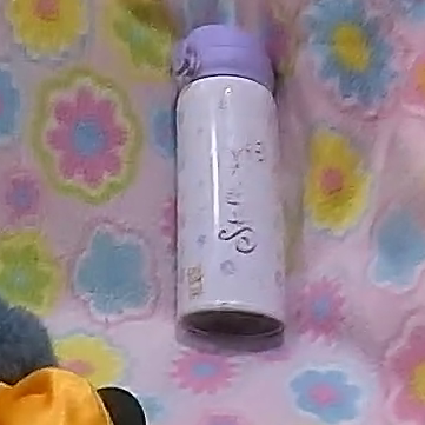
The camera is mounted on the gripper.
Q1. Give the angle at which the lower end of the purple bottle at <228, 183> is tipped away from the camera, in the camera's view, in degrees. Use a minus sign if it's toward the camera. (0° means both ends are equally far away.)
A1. -27

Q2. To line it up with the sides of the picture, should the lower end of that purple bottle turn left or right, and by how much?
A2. Turn it left by 1 degree.

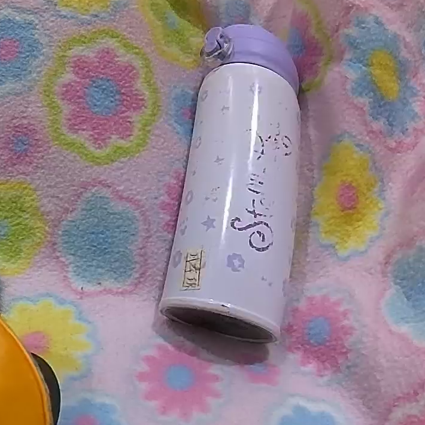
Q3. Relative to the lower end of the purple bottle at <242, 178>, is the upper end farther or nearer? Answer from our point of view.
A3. Farther.

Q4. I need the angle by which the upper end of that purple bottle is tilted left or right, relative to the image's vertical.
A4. Right by 6 degrees.

